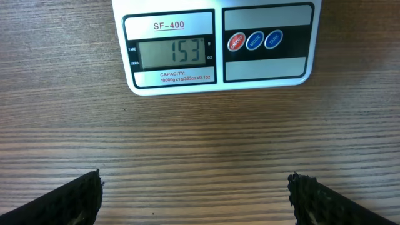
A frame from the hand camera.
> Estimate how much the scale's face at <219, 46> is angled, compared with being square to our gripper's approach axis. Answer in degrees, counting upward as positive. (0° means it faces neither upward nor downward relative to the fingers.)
4
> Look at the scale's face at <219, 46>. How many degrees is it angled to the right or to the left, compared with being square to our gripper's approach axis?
1 degree right.
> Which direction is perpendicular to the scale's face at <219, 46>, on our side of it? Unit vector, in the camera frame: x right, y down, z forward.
x=0.02, y=0.37, z=-0.93
